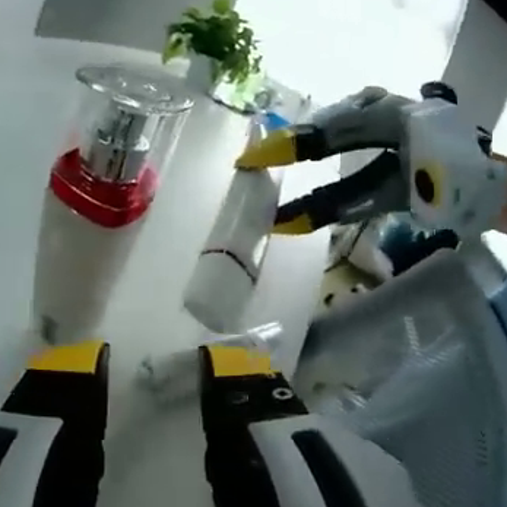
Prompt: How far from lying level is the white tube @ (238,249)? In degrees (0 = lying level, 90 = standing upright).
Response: 26°.

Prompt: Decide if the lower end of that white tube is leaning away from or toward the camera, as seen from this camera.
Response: Toward.

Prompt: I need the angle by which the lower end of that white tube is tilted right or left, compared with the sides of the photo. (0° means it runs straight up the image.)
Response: 14° left.

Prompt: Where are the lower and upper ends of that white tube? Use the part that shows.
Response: (215,332) and (257,165)

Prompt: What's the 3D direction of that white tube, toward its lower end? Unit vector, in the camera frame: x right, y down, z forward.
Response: x=-0.18, y=0.85, z=-0.49

